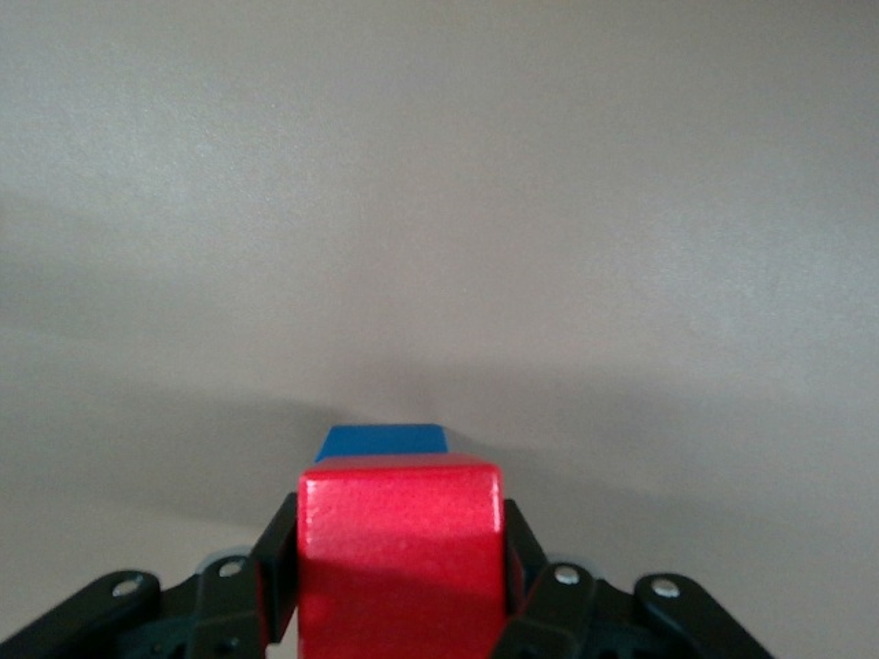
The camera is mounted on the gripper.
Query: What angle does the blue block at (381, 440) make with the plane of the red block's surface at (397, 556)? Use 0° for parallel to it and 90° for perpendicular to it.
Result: 11°
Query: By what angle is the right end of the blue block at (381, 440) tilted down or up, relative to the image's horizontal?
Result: Up by 2°
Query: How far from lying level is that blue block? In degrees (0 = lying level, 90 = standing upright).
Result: 8°
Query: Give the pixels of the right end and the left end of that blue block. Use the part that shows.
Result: (446, 437) and (314, 442)
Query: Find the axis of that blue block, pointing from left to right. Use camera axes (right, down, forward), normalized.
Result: x=0.98, y=0.00, z=0.20
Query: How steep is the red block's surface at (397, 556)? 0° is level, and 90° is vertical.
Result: 14°
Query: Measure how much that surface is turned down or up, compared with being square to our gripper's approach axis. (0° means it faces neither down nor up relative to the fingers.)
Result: Up by 14°
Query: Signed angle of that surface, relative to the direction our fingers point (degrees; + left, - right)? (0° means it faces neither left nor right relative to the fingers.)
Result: -1
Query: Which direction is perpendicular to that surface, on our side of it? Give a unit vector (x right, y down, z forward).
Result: x=0.02, y=-0.13, z=-0.99
